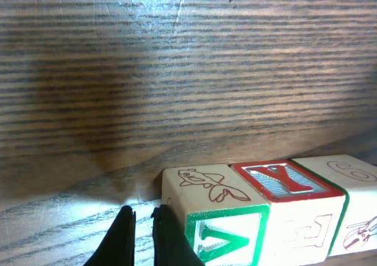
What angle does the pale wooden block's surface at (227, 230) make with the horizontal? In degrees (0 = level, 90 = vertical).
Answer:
2 degrees
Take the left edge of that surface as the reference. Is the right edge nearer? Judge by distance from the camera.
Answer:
no
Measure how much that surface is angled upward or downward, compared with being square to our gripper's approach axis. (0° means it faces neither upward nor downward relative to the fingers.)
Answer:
up by 9 degrees
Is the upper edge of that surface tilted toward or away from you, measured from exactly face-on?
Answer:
toward
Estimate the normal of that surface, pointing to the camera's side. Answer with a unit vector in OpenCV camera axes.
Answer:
(0.31, 0.30, -0.90)
